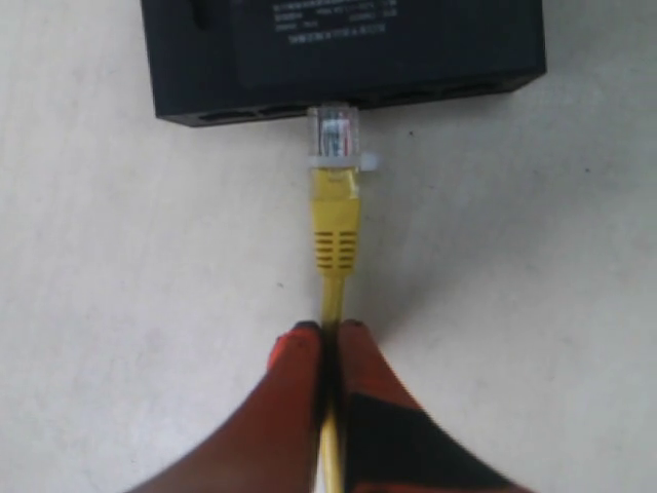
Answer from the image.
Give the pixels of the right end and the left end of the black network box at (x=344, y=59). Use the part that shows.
(x=547, y=46) and (x=149, y=70)
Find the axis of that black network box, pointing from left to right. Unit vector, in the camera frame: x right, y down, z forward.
x=1.00, y=-0.02, z=-0.10
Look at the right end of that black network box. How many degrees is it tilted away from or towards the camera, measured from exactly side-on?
3 degrees towards.
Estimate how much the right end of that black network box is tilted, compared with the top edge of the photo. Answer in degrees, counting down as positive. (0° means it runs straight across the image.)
-3
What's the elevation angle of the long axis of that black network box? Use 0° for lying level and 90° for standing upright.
0 degrees.
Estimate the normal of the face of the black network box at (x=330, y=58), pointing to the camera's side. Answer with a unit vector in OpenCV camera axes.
x=-0.10, y=0.18, z=-0.98
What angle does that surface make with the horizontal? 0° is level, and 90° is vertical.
2 degrees.
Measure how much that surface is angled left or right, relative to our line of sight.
6 degrees left.
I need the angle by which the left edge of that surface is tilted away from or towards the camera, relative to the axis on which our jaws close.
6 degrees away.
